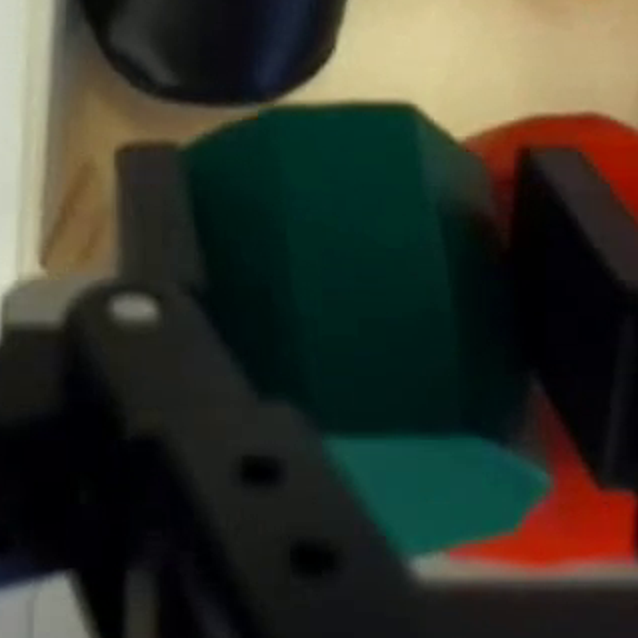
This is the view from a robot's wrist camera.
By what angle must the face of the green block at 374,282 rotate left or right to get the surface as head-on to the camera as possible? turn it left by 11 degrees
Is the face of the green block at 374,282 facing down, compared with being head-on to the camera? no
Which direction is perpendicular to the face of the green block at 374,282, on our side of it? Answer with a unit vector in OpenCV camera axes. [0.14, -0.45, -0.88]
